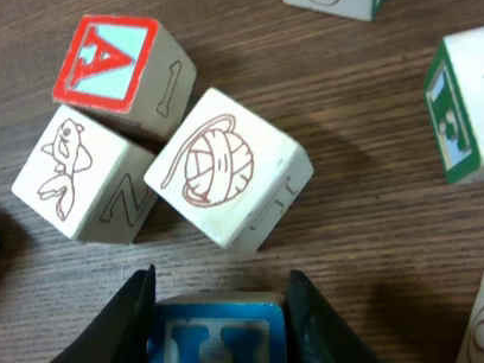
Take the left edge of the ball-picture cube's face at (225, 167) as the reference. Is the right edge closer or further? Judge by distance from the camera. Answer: Closer.
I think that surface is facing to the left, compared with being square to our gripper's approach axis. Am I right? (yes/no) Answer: Yes.
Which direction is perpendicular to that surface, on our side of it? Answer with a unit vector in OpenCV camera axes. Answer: (-0.27, -0.17, -0.95)
